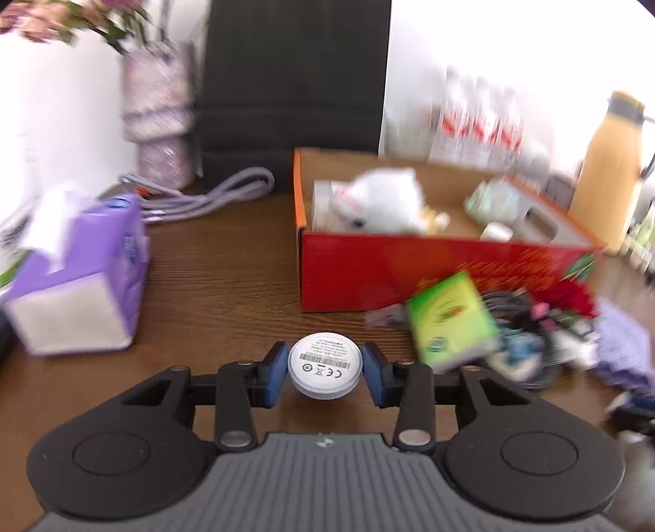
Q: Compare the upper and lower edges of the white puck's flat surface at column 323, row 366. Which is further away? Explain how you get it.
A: Normal (right, down, forward): (0.00, -0.73, -0.69)
Result: upper
